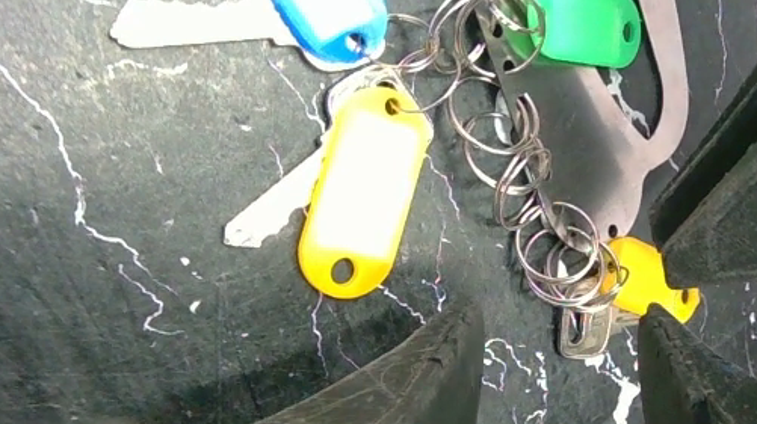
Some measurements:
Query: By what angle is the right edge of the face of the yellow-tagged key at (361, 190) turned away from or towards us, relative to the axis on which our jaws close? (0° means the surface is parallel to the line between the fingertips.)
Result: Away by 38 deg.
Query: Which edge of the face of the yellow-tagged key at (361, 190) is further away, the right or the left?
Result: Right.
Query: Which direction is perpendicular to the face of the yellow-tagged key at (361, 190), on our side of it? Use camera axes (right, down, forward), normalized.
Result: (0.37, 0.02, -0.93)
